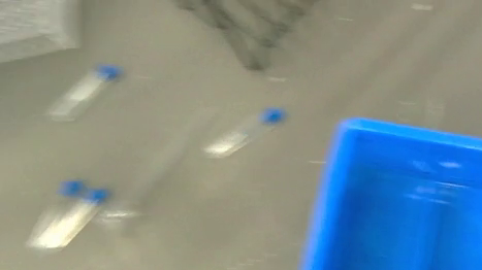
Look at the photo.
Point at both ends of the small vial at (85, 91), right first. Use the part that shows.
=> (115, 63) and (55, 120)
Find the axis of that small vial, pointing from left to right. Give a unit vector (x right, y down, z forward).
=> (0.71, -0.69, 0.13)
